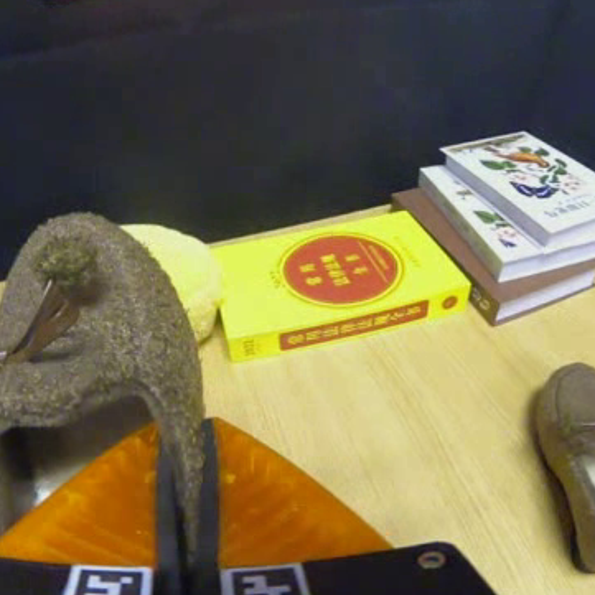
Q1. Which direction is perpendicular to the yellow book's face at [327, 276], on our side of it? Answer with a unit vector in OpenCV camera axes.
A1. [-0.03, -0.72, -0.69]

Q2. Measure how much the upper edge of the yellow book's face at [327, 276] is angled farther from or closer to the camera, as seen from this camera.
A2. farther by 49°

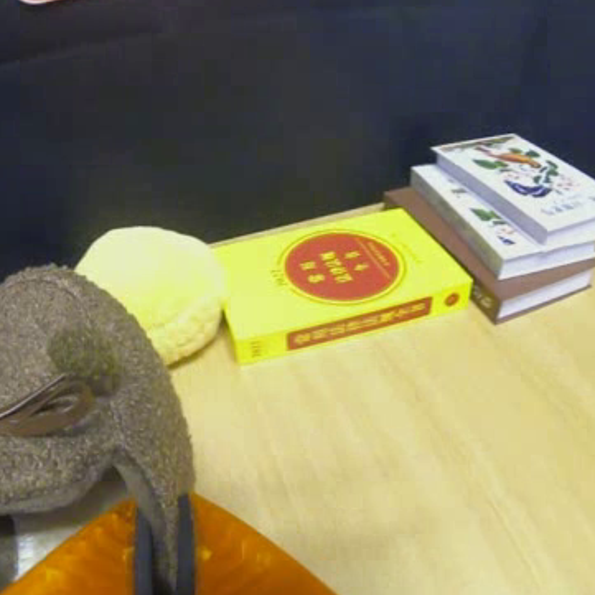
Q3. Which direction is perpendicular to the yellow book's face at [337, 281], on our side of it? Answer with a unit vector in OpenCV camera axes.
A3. [-0.02, -0.74, -0.67]

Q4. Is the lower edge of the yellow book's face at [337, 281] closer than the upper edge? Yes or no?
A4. yes

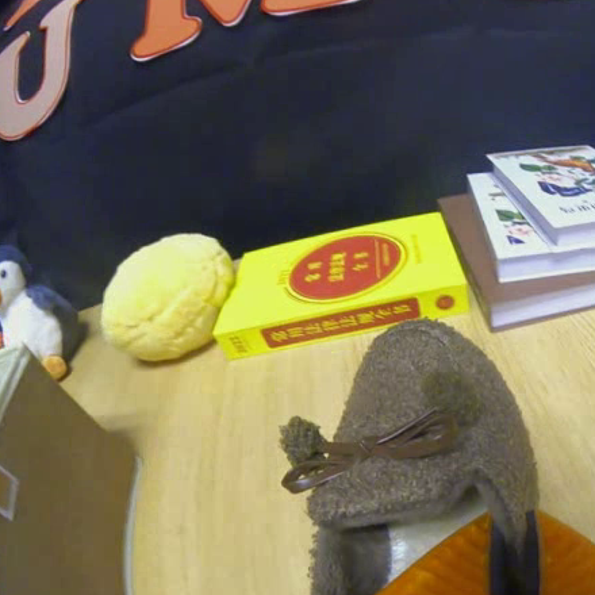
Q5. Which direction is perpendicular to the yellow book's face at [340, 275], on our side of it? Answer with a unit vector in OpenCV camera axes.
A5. [-0.32, -0.76, -0.56]

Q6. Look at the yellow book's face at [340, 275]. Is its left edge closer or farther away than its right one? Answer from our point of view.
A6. farther away

